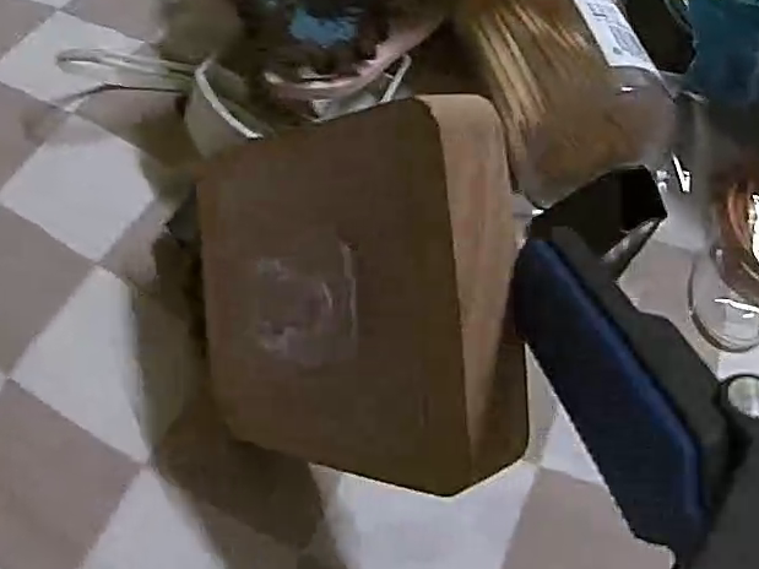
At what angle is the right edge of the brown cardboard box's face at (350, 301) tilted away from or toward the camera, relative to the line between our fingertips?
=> Toward the camera by 59°.
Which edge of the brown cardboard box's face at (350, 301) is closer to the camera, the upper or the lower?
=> The upper edge.
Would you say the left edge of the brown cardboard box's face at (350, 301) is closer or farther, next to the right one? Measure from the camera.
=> Farther.
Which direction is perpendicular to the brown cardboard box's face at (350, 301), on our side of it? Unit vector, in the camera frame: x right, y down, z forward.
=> x=-0.69, y=0.13, z=-0.71
